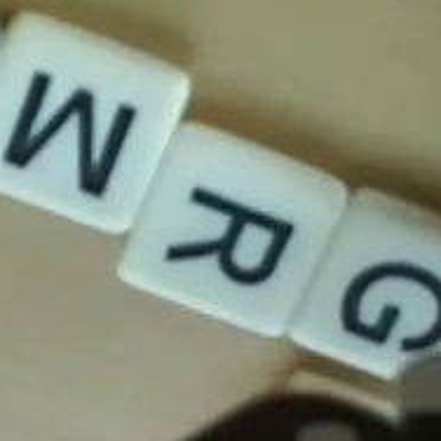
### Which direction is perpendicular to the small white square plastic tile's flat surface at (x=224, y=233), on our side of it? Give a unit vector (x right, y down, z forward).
x=-0.05, y=0.48, z=-0.87

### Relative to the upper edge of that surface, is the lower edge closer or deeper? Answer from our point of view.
deeper

